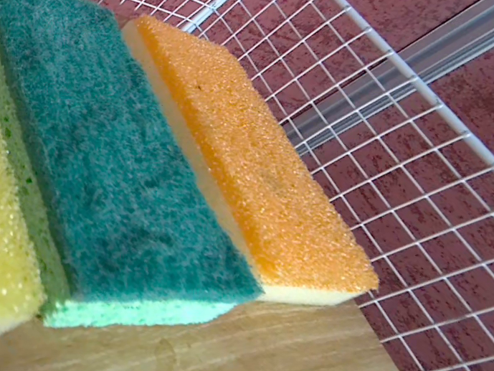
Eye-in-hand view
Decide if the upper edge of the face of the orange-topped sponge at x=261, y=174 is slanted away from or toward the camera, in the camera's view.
Away from the camera.
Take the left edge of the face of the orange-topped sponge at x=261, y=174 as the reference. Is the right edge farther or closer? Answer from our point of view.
Farther.
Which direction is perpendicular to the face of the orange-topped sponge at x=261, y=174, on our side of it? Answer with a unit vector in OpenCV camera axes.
[0.77, -0.51, -0.38]
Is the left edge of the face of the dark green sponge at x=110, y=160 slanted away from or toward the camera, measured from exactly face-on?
Toward the camera.
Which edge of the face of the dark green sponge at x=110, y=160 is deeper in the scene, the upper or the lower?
The upper edge.
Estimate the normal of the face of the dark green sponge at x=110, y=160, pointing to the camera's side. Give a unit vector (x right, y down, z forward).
[0.75, -0.53, -0.40]
